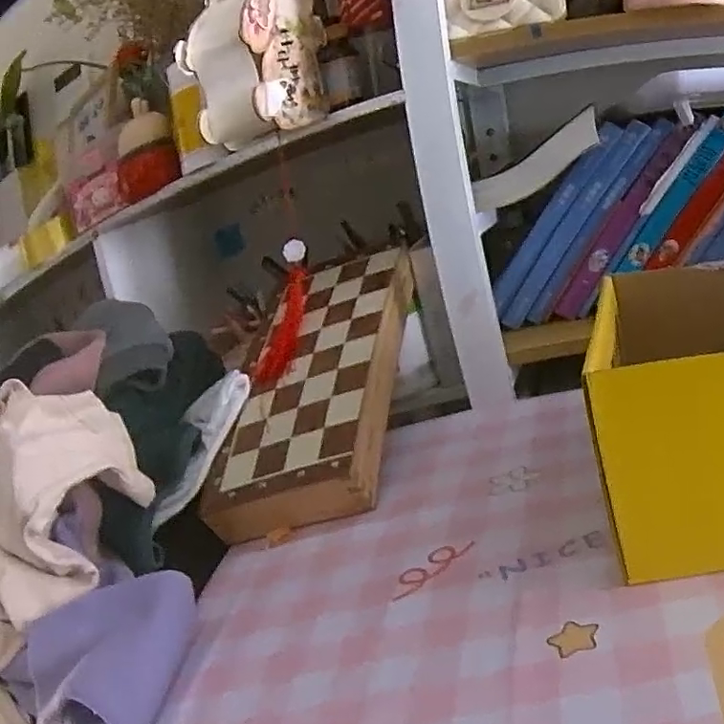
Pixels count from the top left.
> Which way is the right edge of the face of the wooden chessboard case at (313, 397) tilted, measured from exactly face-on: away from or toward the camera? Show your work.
Normal (right, down, forward): (-0.41, -0.70, -0.59)
Result: Toward
